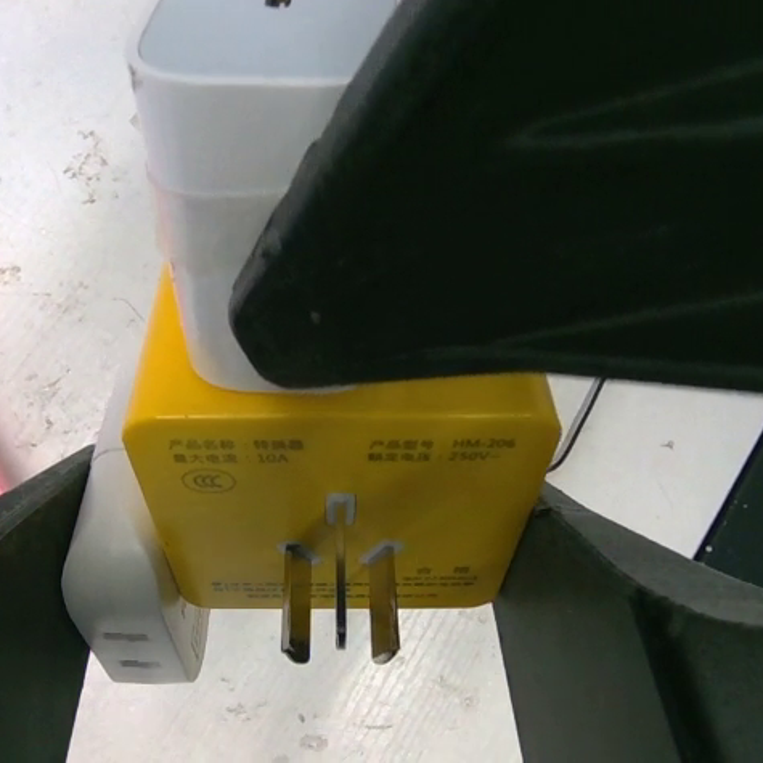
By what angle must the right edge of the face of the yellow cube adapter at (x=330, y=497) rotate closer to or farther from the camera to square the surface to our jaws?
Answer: Turn it 2° closer to the camera.
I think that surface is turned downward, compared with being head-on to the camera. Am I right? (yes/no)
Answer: Yes.
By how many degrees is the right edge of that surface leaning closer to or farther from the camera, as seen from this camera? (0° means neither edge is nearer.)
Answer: 2° farther from the camera.
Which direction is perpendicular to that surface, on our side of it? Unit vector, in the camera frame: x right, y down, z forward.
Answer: x=0.08, y=0.66, z=-0.74
